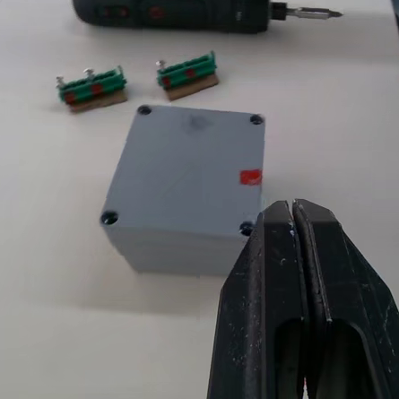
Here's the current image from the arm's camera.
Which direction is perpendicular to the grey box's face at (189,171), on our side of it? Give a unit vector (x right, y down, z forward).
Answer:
[-0.07, -0.53, -0.85]
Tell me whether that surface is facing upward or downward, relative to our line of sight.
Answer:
up
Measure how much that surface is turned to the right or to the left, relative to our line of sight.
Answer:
6 deg left
